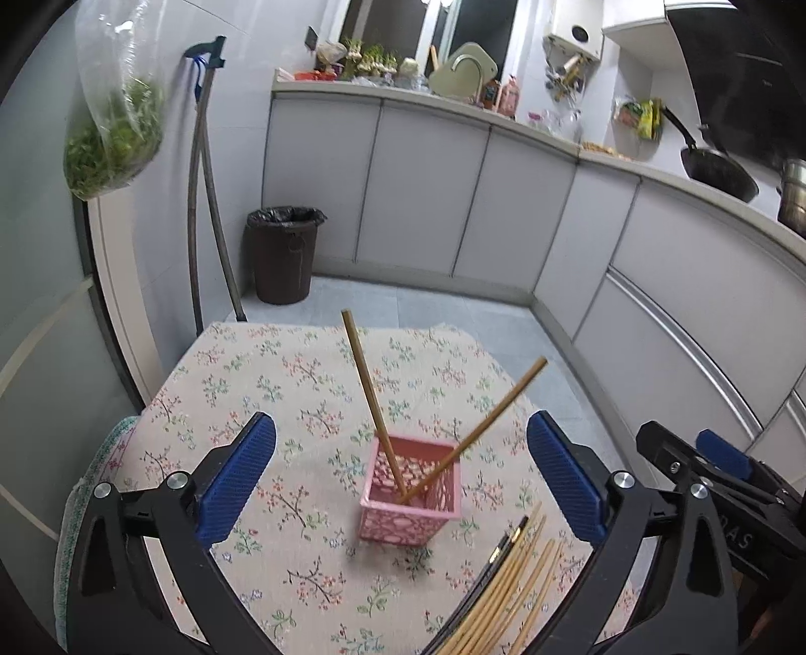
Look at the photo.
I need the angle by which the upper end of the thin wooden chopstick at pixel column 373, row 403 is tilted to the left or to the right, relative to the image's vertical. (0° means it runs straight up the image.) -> To the left by 18°
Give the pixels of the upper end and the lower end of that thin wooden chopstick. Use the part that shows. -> column 345, row 309 and column 404, row 496
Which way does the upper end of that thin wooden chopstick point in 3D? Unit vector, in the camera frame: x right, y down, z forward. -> [-0.27, -0.96, -0.06]
